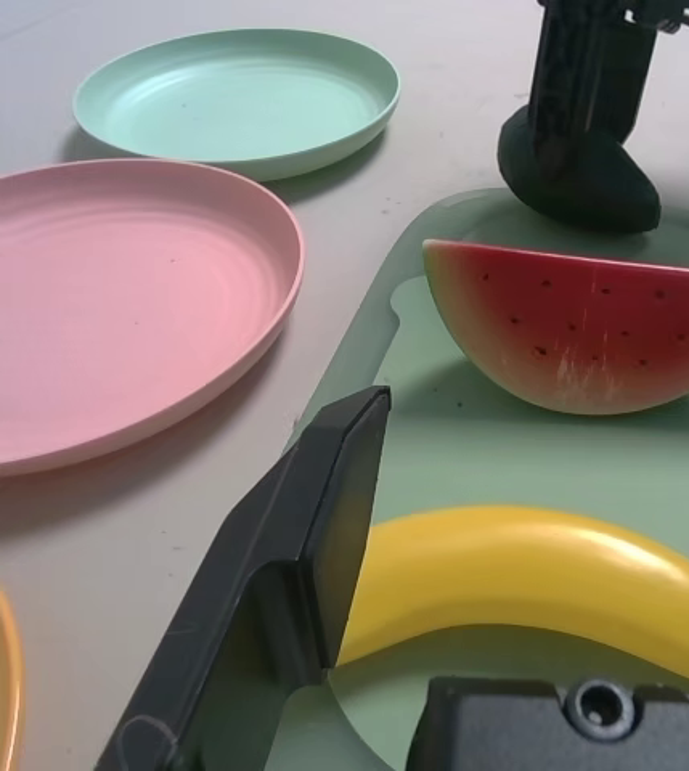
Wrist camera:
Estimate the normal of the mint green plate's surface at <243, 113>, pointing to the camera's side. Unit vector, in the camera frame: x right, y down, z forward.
(-0.13, -0.65, -0.74)
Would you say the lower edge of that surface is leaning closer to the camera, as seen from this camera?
yes
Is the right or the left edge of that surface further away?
left
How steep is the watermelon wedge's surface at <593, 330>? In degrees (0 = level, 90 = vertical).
69°
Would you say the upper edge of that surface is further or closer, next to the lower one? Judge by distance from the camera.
closer
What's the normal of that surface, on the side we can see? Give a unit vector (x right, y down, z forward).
(-0.28, 0.44, -0.85)
